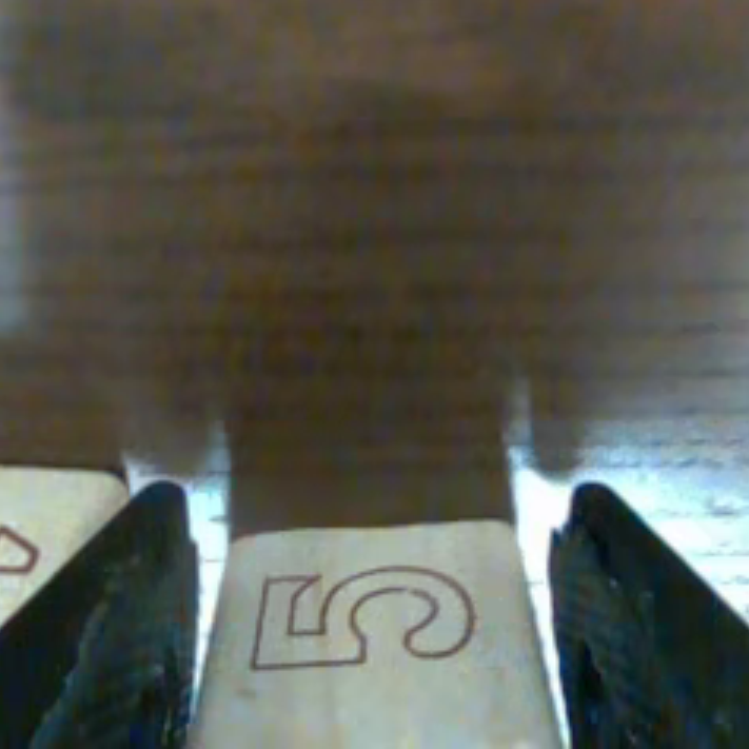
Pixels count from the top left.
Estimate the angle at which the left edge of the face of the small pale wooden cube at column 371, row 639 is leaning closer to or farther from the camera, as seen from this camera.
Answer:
4° farther from the camera.
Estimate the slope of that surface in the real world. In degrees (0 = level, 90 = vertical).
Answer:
88°.
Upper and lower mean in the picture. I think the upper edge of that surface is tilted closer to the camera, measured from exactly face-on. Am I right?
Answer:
No.
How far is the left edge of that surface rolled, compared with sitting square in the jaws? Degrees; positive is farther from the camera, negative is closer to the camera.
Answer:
3
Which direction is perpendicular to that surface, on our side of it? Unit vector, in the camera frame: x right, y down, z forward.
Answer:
[-0.05, -0.89, -0.46]
